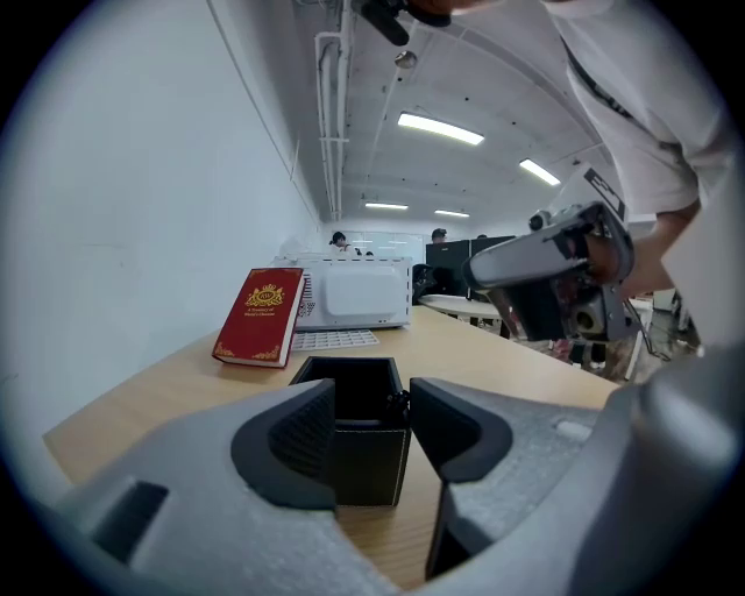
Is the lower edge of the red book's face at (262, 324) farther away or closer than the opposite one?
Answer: Closer
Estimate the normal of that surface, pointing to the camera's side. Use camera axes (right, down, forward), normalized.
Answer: x=0.04, y=-0.63, z=-0.77
